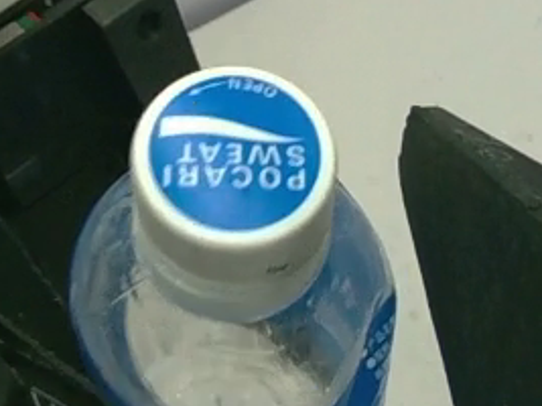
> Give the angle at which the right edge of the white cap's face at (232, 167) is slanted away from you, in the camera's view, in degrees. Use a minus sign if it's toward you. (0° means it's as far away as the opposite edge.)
1
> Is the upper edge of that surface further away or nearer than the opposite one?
Further away
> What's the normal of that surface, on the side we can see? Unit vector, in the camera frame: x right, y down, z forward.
[0.05, -0.36, -0.93]
